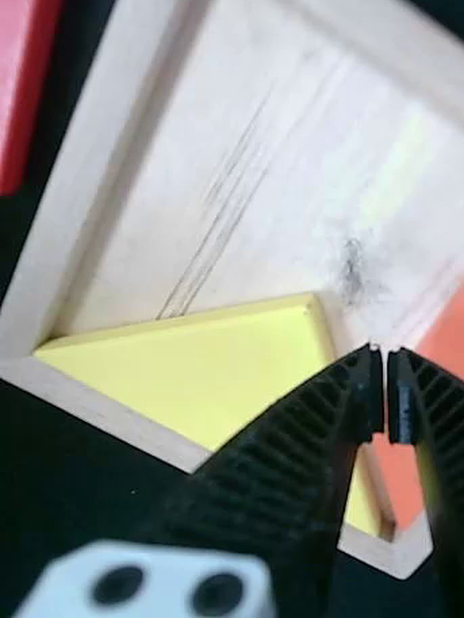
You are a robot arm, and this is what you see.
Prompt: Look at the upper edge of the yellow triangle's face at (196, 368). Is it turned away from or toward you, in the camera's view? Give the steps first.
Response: Normal (right, down, forward): x=-0.30, y=0.38, z=-0.88
Result: toward me

